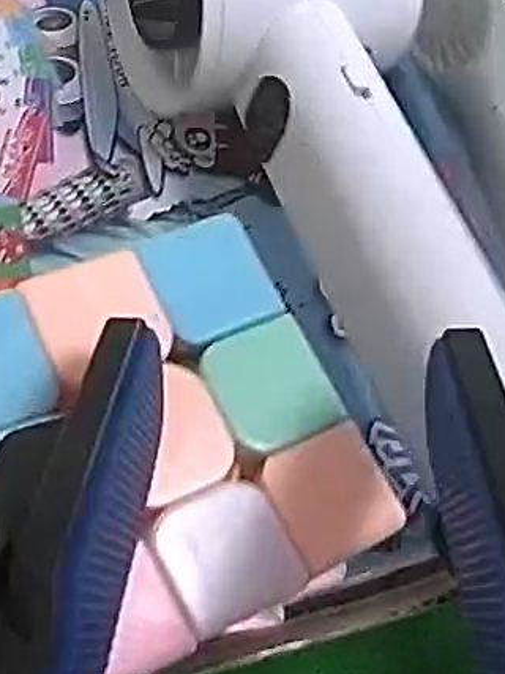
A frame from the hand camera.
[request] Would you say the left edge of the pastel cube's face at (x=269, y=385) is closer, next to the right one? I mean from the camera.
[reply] yes
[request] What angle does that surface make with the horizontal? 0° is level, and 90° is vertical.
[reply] 5 degrees
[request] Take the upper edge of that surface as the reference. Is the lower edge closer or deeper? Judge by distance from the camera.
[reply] closer
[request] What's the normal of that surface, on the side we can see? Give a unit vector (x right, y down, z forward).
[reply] [0.26, -0.39, -0.89]
